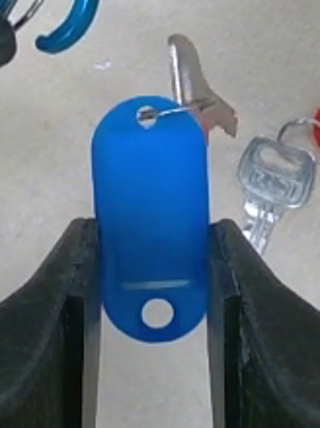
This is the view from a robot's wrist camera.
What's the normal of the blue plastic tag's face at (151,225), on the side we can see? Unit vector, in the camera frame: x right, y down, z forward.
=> (0.03, 0.24, -0.97)
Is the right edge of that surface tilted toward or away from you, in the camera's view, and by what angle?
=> 1° away
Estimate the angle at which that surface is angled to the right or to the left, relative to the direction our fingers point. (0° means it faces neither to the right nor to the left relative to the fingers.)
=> 3° right
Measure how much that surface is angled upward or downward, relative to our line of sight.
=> 15° down
